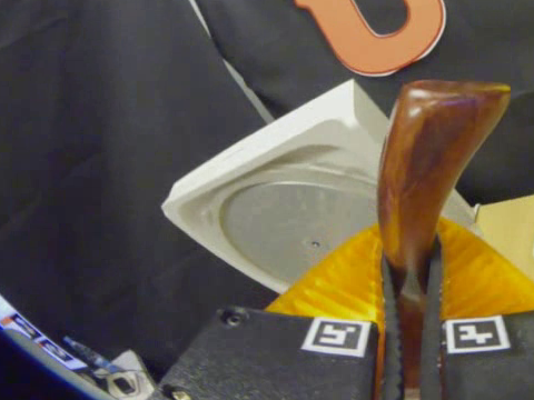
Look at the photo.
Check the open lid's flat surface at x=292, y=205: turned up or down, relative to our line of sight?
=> down
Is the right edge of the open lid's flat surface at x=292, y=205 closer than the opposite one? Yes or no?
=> yes
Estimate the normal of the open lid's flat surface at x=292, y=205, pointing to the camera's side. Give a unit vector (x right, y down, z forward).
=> [-0.37, 0.71, -0.59]
